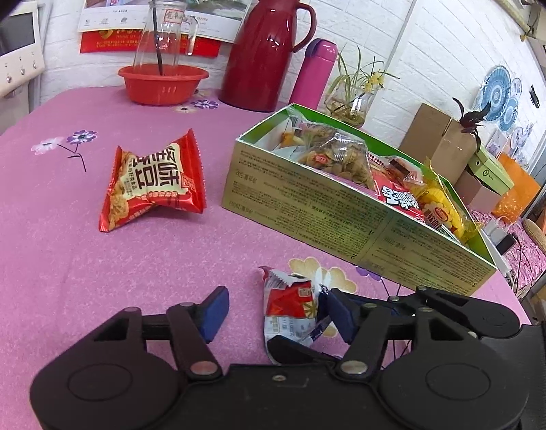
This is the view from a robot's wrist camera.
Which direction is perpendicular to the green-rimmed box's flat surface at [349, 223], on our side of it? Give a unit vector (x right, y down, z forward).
[-0.29, 0.55, -0.78]
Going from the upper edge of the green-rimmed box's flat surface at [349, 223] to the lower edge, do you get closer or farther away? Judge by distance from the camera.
Farther away.
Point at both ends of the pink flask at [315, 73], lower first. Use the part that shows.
[303, 107] and [326, 40]
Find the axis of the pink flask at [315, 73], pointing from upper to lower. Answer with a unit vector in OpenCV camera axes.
[-0.25, 0.75, 0.62]
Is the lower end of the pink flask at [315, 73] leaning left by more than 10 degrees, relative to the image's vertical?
Yes.
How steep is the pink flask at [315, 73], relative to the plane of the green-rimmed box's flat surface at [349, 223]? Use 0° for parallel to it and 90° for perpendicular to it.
0 degrees.
